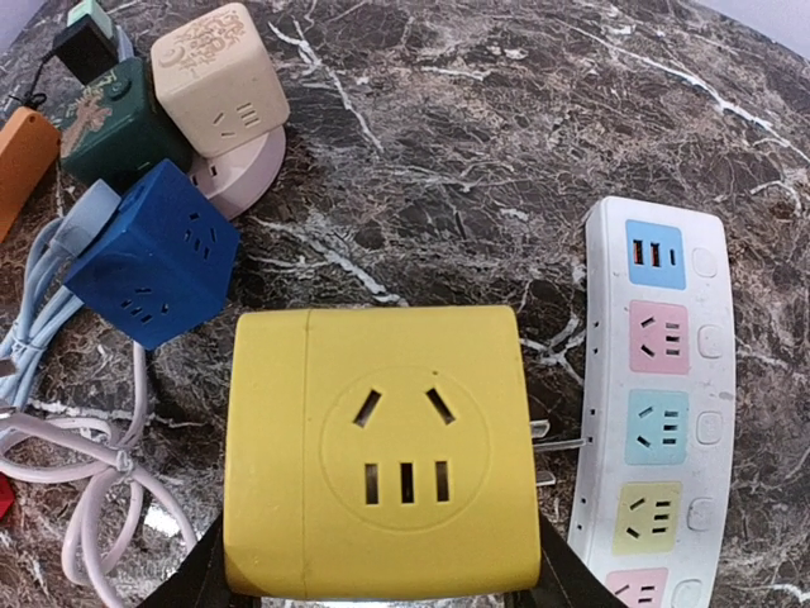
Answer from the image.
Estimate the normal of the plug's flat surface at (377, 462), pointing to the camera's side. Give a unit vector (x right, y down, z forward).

[0.04, -0.42, -0.91]

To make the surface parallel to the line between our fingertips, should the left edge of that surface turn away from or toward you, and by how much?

turn it away from me by 1 deg

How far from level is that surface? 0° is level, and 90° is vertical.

11 deg

